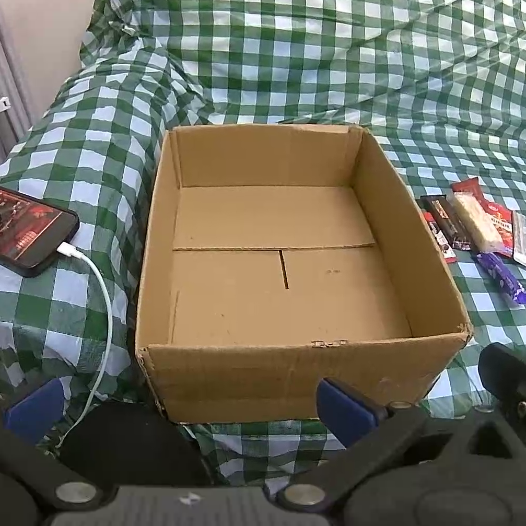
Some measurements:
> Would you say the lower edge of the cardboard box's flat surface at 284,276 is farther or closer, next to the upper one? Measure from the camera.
closer
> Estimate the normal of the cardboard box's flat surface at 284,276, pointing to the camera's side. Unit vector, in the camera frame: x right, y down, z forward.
(0.06, -0.67, -0.74)
